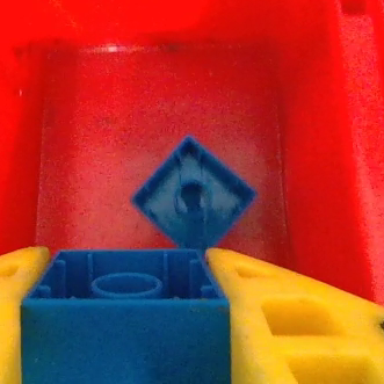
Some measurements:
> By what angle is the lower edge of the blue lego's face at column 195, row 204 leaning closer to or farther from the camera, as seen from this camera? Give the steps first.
Normal (right, down, forward): x=-0.01, y=-0.14, z=-0.99
Result: Closer to the camera by 7°.
